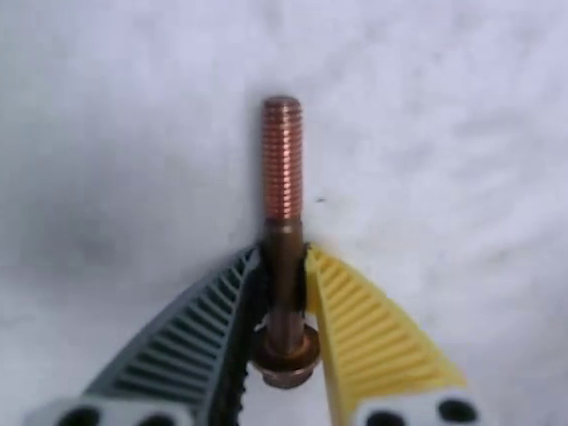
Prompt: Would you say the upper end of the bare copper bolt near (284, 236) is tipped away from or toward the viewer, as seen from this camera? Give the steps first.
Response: Ends: upper (280, 96); lower (289, 388)
Axis, lower to upper (right, down, forward): [-0.03, -0.92, -0.39]
Result: Toward

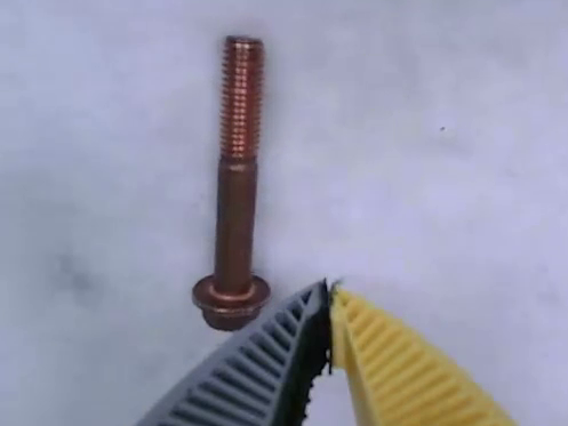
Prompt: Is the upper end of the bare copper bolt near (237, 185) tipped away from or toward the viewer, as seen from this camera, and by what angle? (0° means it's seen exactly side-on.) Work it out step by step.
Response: Ends: upper (244, 37); lower (229, 329)
Axis, lower to upper (right, down, forward): [0.08, -0.90, -0.42]
Result: Toward by 24°

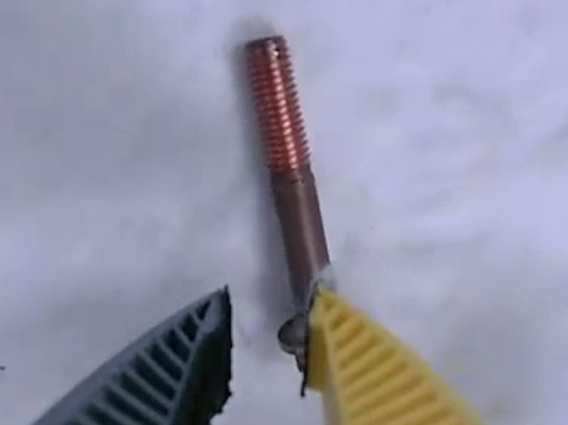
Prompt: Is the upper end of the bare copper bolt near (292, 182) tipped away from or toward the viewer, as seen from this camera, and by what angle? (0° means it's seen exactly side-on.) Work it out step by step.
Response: Ends: upper (265, 37); lower (318, 325)
Axis, lower to upper (right, down, forward): [-0.18, -0.93, -0.32]
Result: Toward by 17°

